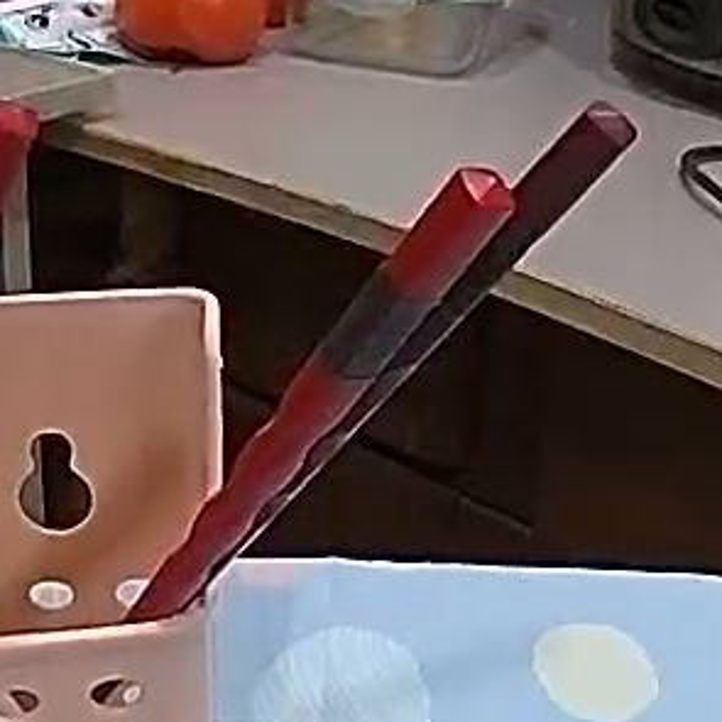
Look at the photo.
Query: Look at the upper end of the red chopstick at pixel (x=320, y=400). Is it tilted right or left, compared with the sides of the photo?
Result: Right
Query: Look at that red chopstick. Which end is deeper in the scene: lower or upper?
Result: Lower
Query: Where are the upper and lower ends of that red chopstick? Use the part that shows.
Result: (x=497, y=175) and (x=145, y=628)
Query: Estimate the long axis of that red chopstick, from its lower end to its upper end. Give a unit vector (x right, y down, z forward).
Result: (0.46, -0.59, -0.66)
